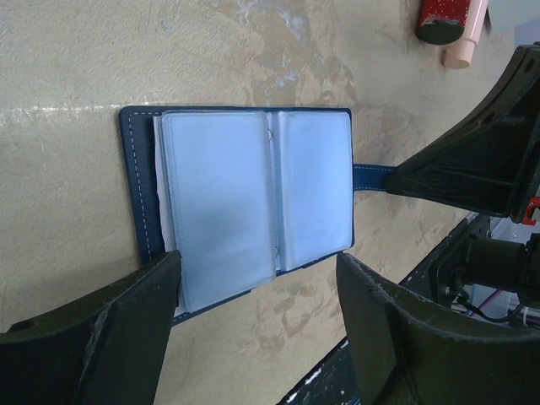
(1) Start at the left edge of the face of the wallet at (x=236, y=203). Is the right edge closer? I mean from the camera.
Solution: no
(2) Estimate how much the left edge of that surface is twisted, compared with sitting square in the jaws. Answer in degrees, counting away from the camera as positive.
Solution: -40
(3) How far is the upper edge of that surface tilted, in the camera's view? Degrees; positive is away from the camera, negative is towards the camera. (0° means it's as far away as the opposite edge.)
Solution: -7
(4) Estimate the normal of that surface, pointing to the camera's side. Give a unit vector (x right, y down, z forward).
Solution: [0.65, 0.10, -0.76]
